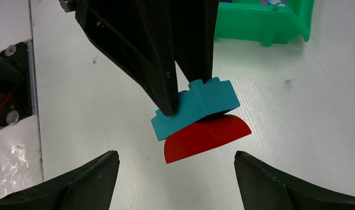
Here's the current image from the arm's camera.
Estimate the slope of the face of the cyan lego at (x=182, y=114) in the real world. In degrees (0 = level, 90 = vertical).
46 deg
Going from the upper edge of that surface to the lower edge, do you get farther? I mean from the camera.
Yes
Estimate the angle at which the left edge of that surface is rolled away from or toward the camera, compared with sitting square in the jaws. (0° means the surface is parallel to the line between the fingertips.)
Away by 49 deg
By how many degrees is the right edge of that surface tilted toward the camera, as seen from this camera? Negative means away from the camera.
49
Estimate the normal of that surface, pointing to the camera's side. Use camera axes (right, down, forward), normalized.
[-0.76, 0.12, -0.63]
